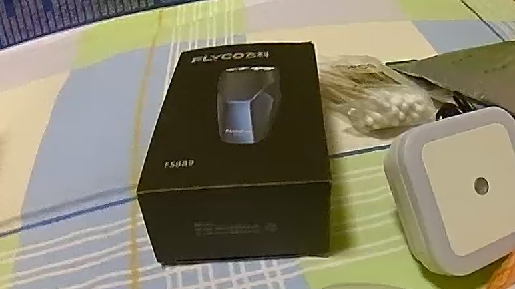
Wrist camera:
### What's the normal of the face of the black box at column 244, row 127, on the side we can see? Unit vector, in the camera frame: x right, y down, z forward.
[-0.05, -0.79, -0.61]

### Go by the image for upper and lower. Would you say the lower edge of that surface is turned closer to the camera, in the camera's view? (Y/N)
Y

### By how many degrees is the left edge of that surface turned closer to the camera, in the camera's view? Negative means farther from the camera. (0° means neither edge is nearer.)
-7

